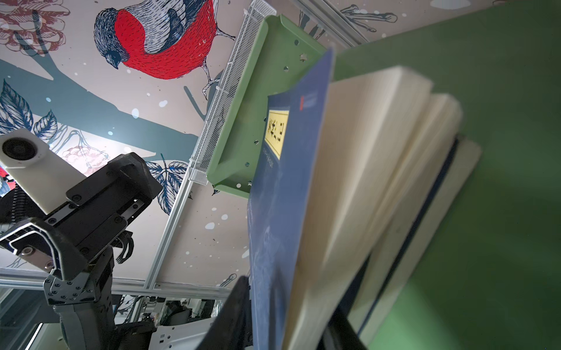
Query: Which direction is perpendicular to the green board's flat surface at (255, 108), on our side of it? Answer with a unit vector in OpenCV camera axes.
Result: x=0.37, y=0.38, z=-0.84
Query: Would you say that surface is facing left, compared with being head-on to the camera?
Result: No.
